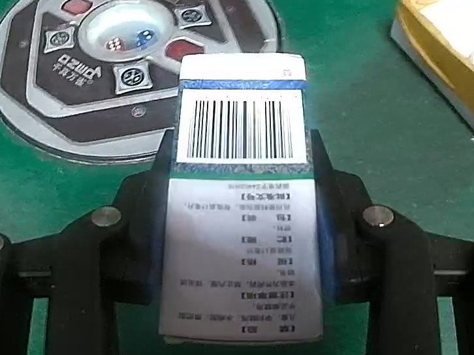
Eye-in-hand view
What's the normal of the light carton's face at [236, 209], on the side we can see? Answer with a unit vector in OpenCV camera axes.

x=-0.01, y=-0.31, z=-0.95

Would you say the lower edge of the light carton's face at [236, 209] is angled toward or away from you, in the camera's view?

Toward.

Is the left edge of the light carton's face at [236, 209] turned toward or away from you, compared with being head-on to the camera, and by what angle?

Away by 1 degree.

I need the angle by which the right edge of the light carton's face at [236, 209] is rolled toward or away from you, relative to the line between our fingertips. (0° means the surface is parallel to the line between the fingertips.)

Toward by 1 degree.

